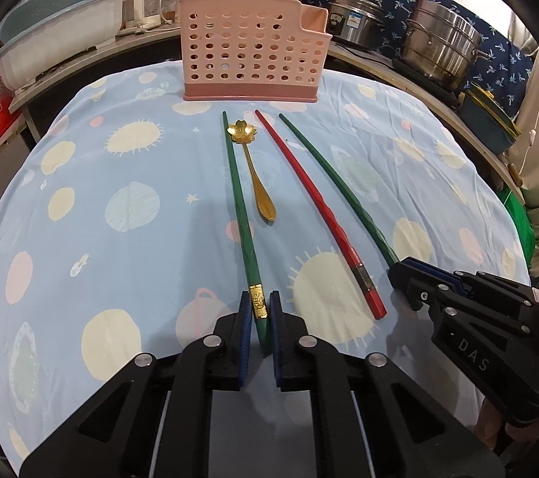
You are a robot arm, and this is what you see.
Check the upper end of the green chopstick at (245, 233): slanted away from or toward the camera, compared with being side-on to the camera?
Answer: away
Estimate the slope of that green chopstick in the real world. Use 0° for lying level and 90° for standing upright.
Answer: 1 degree
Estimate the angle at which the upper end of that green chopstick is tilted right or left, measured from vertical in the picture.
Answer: 10 degrees left
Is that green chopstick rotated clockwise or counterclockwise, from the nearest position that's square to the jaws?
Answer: counterclockwise
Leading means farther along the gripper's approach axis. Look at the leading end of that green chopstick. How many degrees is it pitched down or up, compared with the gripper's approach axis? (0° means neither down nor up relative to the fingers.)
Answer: 45 degrees up
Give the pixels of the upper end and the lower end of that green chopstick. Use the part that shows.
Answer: (224, 111) and (269, 355)
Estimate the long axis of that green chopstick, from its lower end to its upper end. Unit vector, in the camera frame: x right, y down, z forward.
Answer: [-0.21, -0.85, 0.48]
